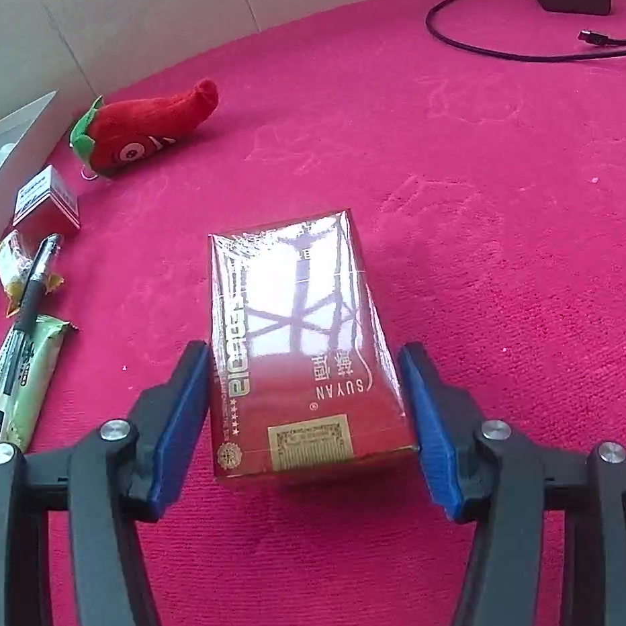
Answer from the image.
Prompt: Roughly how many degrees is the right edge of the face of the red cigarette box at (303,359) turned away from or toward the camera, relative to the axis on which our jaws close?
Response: 8° toward

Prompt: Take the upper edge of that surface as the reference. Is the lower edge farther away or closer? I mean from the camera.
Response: Closer

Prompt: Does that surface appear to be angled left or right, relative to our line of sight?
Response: Left

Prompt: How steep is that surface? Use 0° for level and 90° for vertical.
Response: 9°

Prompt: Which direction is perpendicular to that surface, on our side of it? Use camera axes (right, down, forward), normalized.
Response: x=-0.12, y=-0.50, z=-0.86

